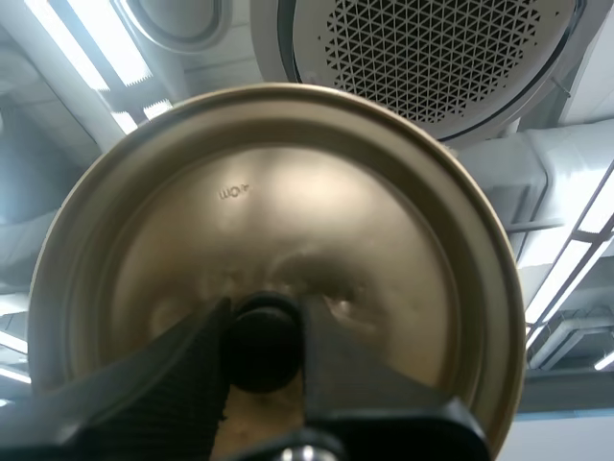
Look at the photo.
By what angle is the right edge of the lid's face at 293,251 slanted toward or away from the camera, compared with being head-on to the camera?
5° toward.
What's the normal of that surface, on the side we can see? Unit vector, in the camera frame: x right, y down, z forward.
[-0.05, -0.04, -1.00]
